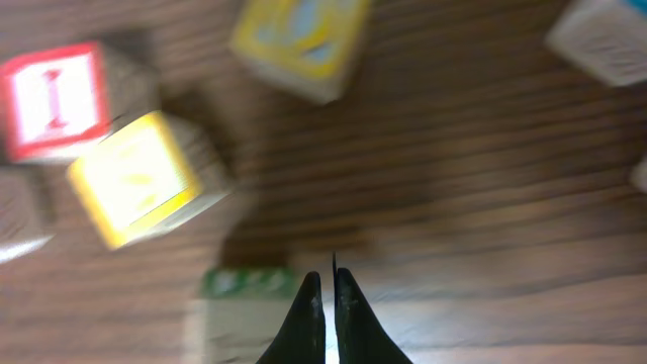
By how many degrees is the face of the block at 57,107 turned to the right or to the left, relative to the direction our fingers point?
4° left
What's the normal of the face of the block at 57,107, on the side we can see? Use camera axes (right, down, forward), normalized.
[-0.06, 0.00, -1.00]
